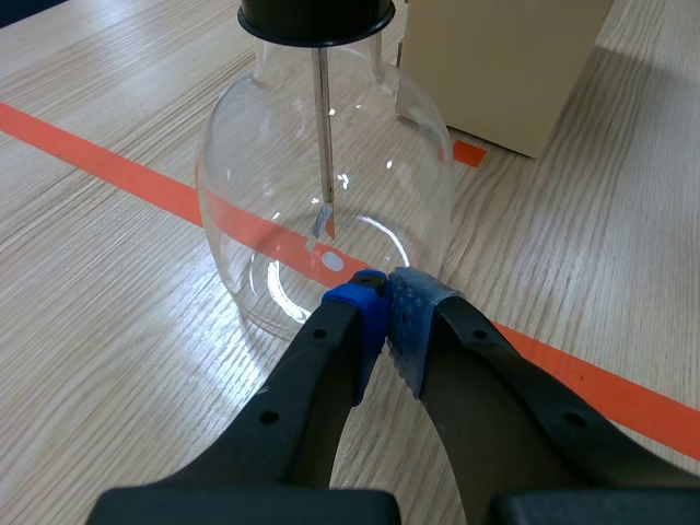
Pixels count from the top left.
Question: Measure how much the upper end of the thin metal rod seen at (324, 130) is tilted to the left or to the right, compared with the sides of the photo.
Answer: to the left by 4°

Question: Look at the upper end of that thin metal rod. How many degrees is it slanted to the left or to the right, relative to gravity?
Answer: to the left by 1°

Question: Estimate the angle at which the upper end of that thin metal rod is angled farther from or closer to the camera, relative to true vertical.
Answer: farther from the camera by 17°

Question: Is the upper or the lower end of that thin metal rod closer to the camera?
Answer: the upper end

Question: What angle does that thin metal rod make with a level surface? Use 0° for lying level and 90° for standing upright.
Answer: 73°

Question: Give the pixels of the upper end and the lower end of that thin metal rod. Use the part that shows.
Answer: (318, 48) and (328, 204)

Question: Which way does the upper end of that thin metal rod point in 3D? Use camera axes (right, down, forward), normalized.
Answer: (-0.03, -0.82, -0.57)

